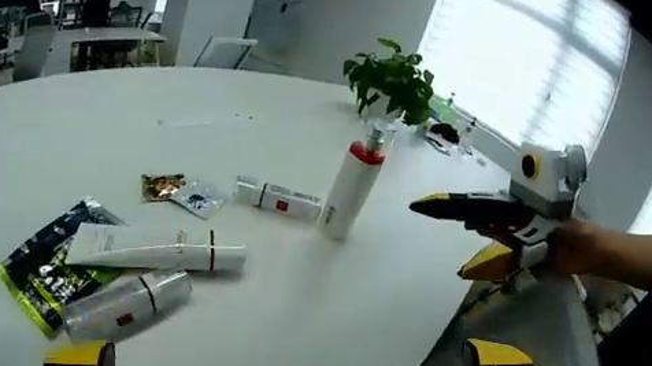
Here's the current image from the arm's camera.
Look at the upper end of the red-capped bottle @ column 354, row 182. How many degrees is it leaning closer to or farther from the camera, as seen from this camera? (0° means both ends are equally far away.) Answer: closer to the camera by 21 deg
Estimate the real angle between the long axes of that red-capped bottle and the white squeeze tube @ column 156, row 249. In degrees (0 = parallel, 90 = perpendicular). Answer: 85 deg
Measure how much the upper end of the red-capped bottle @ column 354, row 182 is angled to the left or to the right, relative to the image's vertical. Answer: to the right by 24 deg
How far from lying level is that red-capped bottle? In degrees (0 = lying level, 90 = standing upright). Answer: 86 deg
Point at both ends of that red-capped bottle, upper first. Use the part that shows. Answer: column 378, row 126 and column 328, row 237
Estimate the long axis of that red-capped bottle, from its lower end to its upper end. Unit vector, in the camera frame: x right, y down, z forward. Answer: [0.35, -0.85, -0.39]
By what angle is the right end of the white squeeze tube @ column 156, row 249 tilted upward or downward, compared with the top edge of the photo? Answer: downward by 5 deg
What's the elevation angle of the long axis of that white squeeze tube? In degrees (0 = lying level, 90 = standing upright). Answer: 4 deg
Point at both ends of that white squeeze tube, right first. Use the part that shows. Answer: column 247, row 255 and column 67, row 240
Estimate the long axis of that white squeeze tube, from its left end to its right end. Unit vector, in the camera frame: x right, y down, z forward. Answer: [0.92, 0.11, 0.37]
